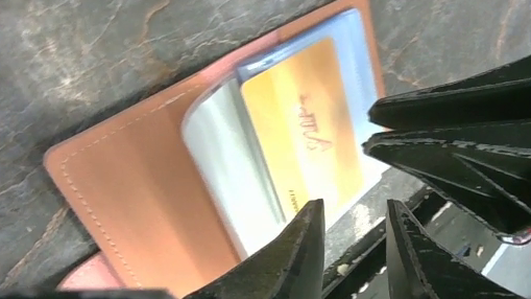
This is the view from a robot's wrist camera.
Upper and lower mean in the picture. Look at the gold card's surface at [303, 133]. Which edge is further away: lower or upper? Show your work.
Normal (right, down, forward): [0.64, 0.21, -0.74]
Result: lower

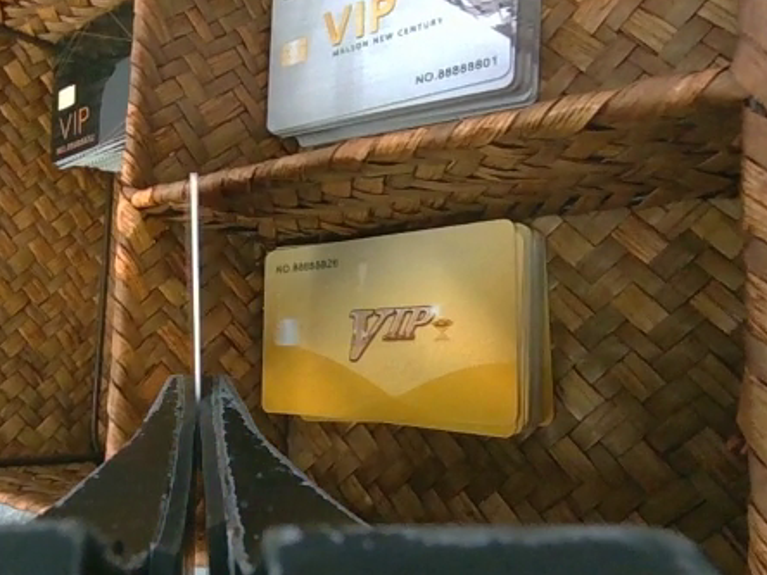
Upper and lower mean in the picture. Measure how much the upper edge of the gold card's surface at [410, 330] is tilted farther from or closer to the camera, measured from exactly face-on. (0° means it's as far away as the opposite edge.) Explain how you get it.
Normal (right, down, forward): [-0.53, -0.11, -0.84]
Result: 4 degrees farther

